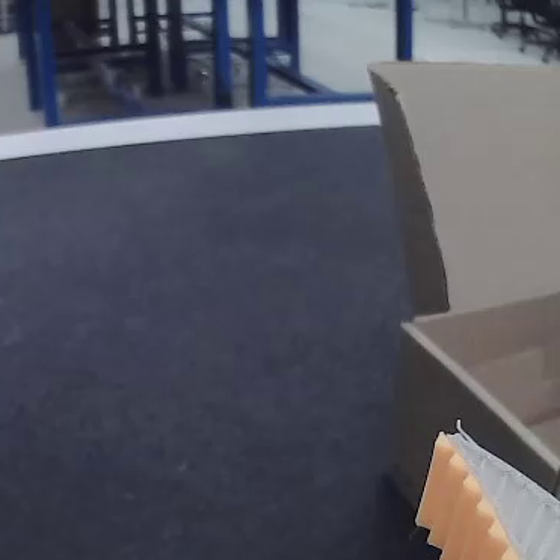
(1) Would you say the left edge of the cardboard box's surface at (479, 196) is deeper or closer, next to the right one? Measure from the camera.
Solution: closer
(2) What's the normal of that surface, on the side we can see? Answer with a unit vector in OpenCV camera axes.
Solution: (0.39, 0.02, -0.92)
